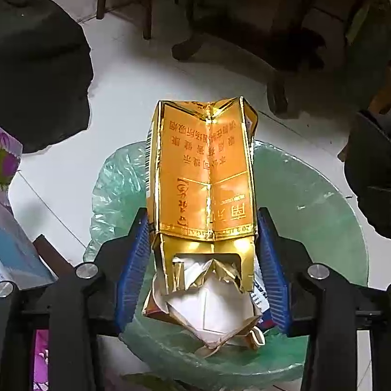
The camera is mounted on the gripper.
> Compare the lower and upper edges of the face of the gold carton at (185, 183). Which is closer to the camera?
Lower.
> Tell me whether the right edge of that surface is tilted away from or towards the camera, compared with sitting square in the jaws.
Away.
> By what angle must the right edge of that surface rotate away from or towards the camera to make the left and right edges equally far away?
Turn it towards the camera by 18 degrees.
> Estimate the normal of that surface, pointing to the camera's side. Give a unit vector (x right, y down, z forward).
[0.33, -0.22, -0.92]
